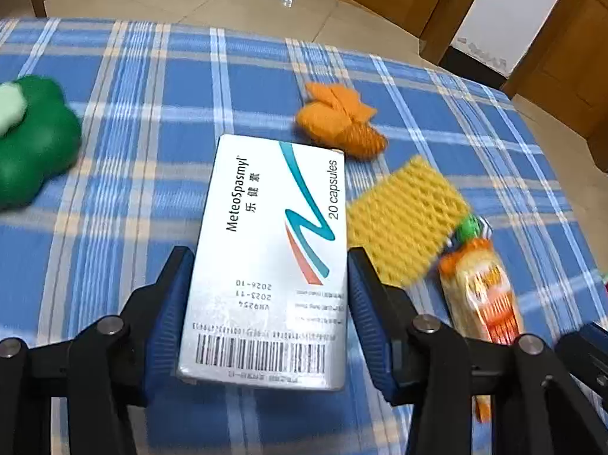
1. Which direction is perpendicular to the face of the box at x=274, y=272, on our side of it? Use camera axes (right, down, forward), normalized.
(0.21, -0.43, -0.88)
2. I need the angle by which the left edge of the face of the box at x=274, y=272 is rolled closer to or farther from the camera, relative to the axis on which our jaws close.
closer to the camera by 7 deg
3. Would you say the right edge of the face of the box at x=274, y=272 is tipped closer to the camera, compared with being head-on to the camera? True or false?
false
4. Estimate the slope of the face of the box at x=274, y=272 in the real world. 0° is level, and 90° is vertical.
6 deg
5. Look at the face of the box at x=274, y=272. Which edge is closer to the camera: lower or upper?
the lower edge
